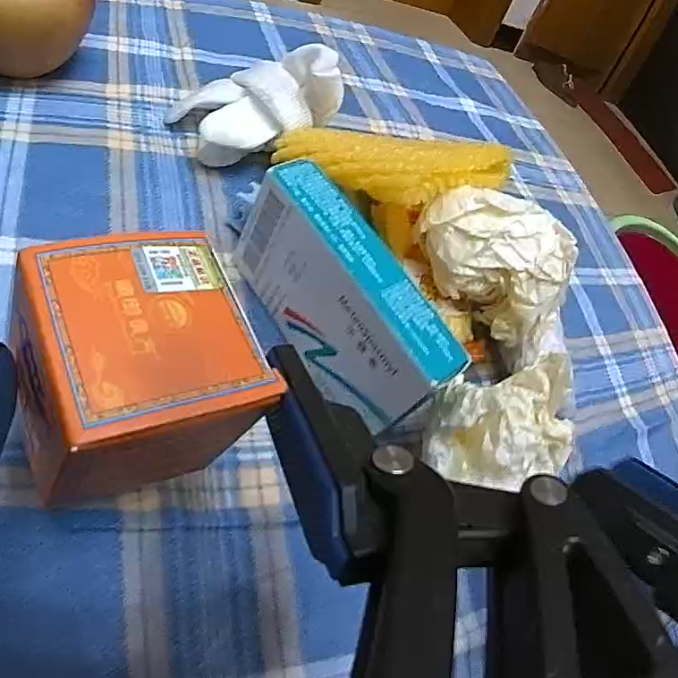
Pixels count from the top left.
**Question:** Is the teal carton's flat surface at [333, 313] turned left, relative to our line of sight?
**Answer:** yes

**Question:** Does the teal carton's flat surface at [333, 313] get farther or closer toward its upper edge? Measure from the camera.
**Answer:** closer

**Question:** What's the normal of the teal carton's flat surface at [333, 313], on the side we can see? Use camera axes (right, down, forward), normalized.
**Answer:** (-0.69, 0.32, -0.65)

